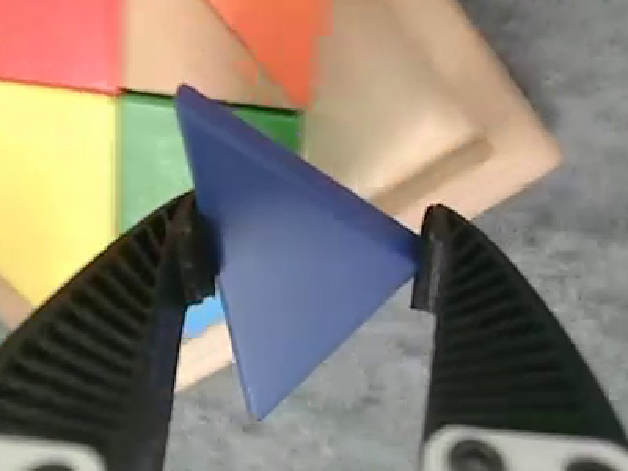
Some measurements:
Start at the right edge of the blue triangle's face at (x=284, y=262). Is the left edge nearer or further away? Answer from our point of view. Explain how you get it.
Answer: Normal (right, down, forward): [-0.11, 0.63, -0.77]
Result: further away
